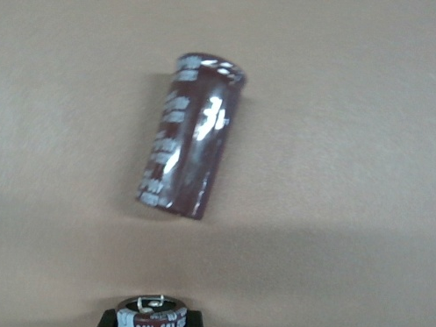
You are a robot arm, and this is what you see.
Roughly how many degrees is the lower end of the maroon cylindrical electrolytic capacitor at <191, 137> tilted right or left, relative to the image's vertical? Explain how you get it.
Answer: Ends: lower <169, 211>; upper <215, 56>
Result: left by 16°
